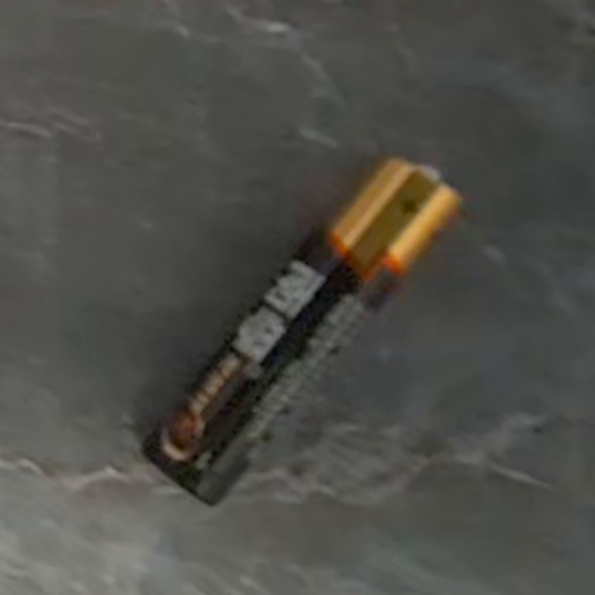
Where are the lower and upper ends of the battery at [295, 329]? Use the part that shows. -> [172, 480] and [427, 167]
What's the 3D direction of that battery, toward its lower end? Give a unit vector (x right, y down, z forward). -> (-0.59, 0.80, -0.09)
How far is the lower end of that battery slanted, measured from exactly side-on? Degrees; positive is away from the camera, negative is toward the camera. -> -4
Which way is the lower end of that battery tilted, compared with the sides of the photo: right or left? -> left
